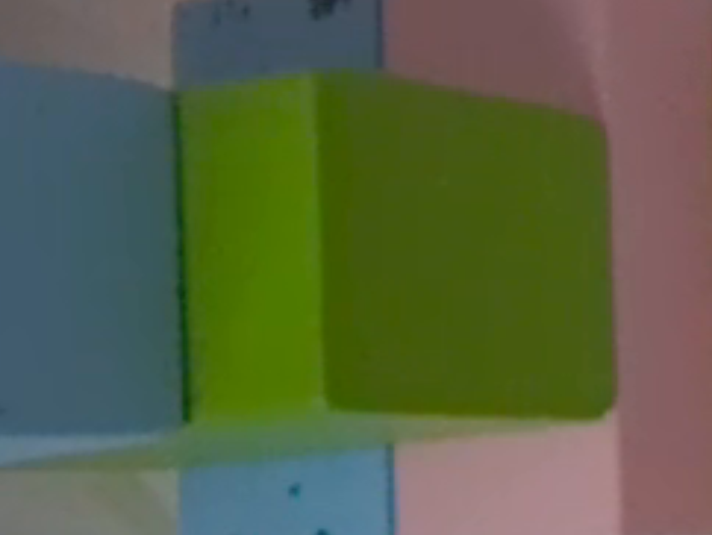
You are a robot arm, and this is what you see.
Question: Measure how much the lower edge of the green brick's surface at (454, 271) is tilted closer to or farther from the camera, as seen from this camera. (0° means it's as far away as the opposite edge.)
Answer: 7° closer

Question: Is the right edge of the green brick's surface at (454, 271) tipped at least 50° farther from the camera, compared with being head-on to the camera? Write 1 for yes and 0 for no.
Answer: 0

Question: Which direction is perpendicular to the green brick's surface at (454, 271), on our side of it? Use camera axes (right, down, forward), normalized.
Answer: (0.64, -0.10, -0.77)

